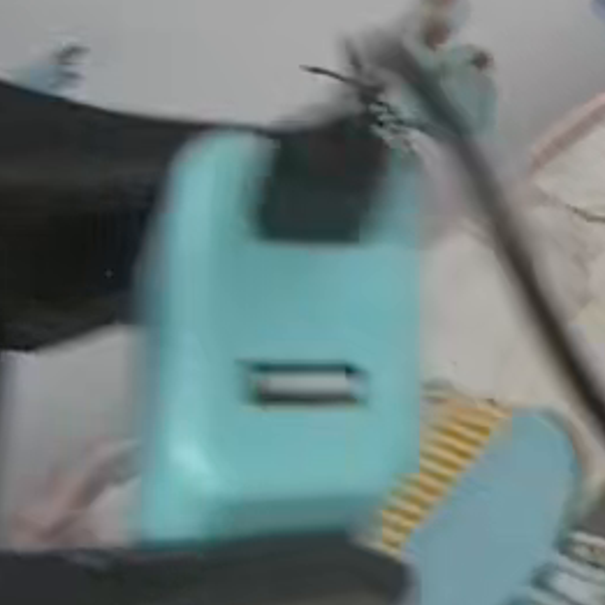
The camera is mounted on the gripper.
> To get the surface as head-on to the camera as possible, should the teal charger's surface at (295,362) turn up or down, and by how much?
turn it down by 11°
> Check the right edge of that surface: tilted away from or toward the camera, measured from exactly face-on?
away
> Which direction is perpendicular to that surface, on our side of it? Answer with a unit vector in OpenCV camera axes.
(0.16, -0.21, -0.96)
